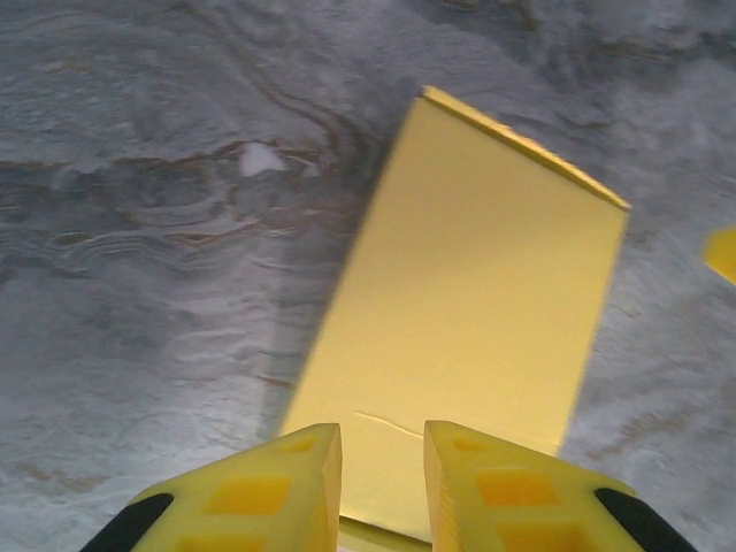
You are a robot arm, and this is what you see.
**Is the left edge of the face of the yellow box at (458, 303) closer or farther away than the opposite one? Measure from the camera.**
closer

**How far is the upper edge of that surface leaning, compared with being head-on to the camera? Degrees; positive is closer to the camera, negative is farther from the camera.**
-4

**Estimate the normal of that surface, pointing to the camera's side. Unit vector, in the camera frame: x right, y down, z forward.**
x=0.26, y=-0.12, z=-0.96

